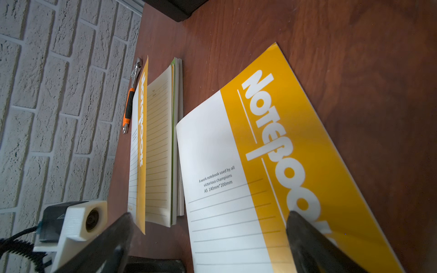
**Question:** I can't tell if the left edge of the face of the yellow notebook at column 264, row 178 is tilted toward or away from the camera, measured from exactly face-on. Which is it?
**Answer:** away

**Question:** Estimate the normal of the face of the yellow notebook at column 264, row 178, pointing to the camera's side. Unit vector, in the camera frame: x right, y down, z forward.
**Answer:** (-0.69, -0.15, -0.71)

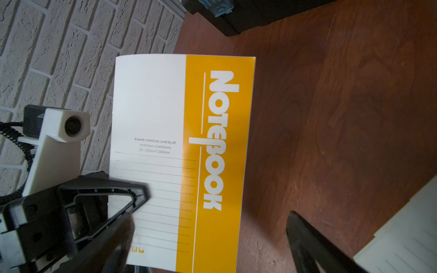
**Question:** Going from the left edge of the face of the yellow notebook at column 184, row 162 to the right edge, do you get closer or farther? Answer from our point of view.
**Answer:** closer

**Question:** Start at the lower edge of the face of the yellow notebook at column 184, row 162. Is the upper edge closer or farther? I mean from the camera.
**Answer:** closer

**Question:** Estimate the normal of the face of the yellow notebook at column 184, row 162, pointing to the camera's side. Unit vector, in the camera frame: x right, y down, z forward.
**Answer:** (-0.13, 0.08, -0.99)

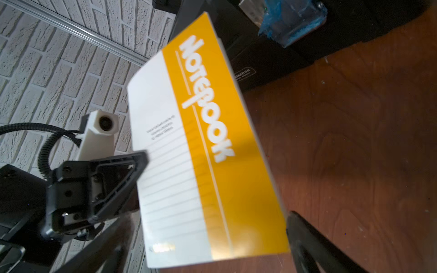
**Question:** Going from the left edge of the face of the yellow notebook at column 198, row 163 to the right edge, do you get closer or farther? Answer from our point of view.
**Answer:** closer

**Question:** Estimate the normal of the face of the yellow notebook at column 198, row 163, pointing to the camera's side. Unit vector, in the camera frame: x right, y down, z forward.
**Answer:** (-0.46, -0.11, -0.88)

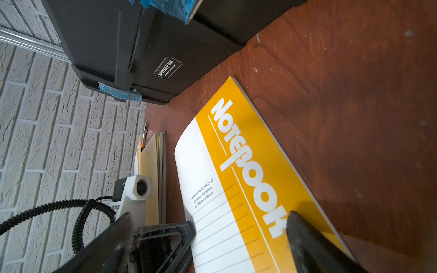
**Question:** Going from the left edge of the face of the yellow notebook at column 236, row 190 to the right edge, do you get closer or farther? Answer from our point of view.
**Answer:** closer

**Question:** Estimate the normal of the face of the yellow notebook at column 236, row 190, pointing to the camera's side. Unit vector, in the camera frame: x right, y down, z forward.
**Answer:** (-0.78, -0.15, -0.61)

